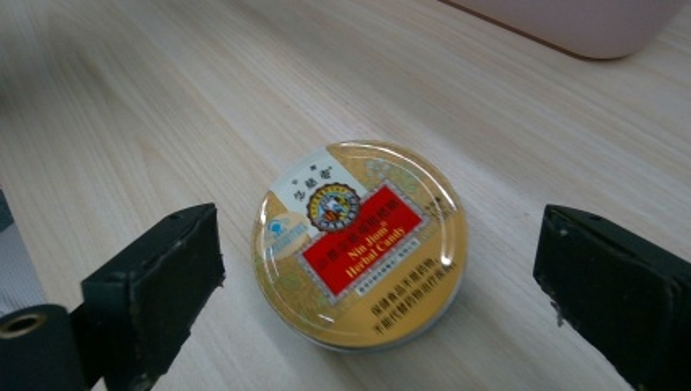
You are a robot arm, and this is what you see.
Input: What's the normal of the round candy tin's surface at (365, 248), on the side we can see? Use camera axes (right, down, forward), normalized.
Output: x=-0.18, y=-0.44, z=-0.88
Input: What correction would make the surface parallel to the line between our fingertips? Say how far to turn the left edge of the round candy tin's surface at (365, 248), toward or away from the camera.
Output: turn it 11° toward the camera
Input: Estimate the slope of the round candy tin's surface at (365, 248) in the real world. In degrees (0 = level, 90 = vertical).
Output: 1°
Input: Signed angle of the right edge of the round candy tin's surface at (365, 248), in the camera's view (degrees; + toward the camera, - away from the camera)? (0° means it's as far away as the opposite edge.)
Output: 8
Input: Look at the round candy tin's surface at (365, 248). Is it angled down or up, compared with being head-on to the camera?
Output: up
